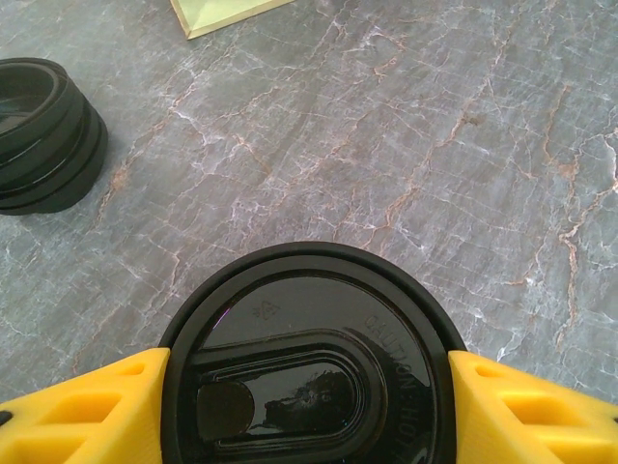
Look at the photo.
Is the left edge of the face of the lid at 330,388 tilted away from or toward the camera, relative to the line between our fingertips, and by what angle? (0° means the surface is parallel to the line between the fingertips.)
1° away
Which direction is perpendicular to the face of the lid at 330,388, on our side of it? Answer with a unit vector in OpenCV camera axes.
(-0.04, -0.37, -0.93)
